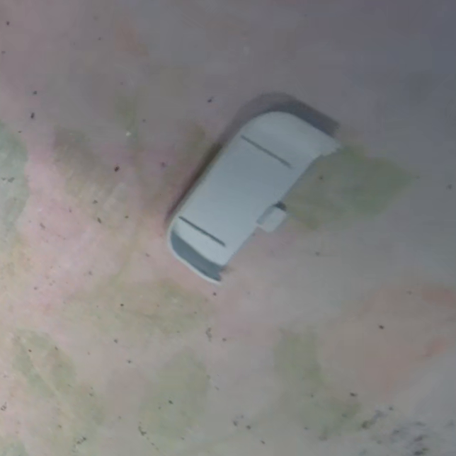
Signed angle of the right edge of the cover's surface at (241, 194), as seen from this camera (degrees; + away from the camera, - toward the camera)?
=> 25
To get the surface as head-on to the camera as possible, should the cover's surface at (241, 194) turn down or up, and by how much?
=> turn it 10 deg up
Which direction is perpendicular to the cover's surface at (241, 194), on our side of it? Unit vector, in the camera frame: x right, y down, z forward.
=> x=0.39, y=0.20, z=-0.90
